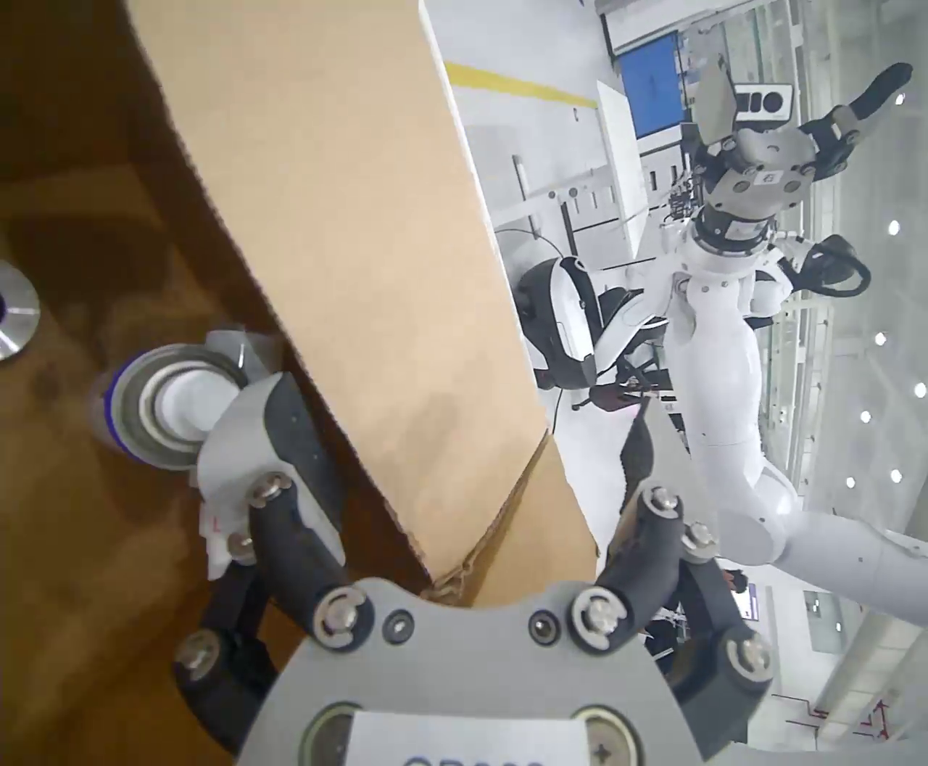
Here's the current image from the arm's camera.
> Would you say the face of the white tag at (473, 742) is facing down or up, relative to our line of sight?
up
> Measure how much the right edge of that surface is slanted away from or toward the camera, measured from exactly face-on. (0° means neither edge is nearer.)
toward the camera by 1°
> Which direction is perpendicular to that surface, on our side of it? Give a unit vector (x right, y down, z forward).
(-0.04, -0.83, -0.56)
